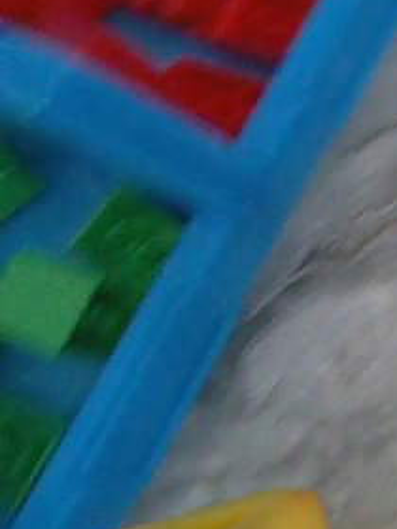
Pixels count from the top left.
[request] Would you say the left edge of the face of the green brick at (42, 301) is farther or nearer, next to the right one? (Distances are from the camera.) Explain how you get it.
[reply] Normal (right, down, forward): (-0.52, -0.25, -0.81)
Result: farther
